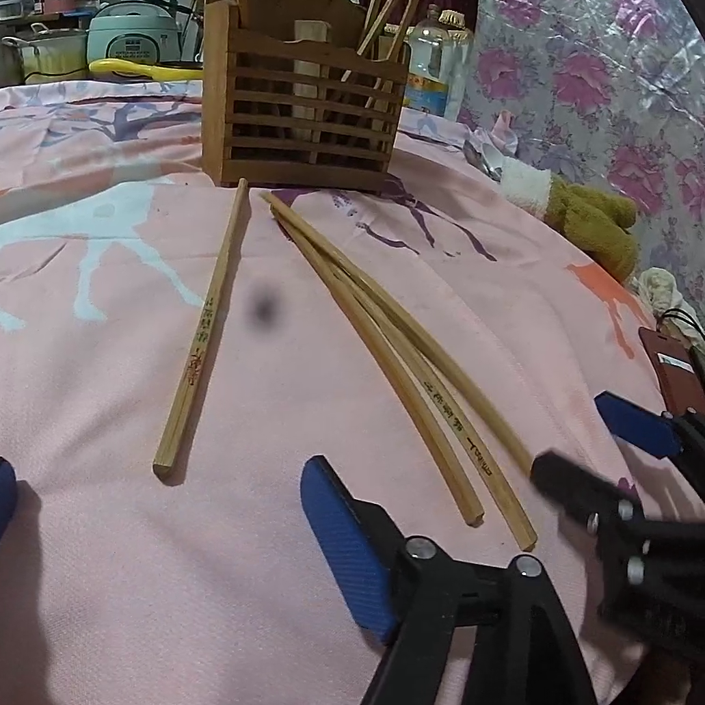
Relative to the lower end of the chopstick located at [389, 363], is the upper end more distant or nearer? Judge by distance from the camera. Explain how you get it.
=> Ends: upper [279, 213]; lower [477, 525]
Axis, lower to upper (right, down, forward): [-0.44, -0.69, 0.58]
Result: More distant
